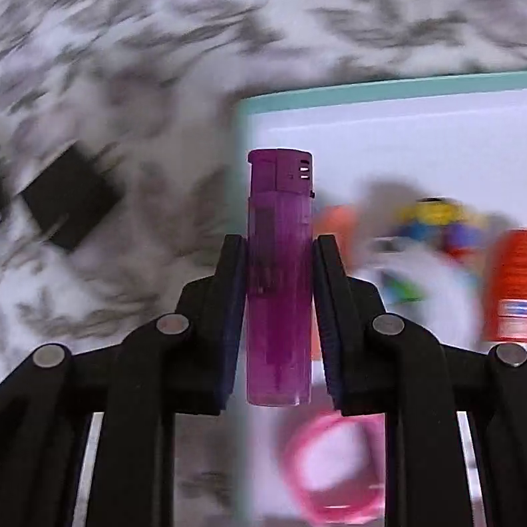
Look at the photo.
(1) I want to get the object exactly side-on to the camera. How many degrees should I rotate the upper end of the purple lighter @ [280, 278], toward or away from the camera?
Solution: turn it away from the camera by 5 degrees
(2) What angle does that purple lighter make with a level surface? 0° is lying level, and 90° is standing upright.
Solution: 11 degrees
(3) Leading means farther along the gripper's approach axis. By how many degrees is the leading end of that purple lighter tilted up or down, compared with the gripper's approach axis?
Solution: up by 60 degrees
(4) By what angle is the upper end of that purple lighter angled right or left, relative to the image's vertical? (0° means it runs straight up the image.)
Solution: right by 1 degree
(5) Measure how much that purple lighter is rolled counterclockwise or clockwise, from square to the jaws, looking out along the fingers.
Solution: clockwise by 1 degree
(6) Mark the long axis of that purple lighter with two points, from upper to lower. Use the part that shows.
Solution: [282, 149] and [276, 406]
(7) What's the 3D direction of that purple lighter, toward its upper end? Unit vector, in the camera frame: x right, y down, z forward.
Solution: (0.02, -1.00, -0.04)
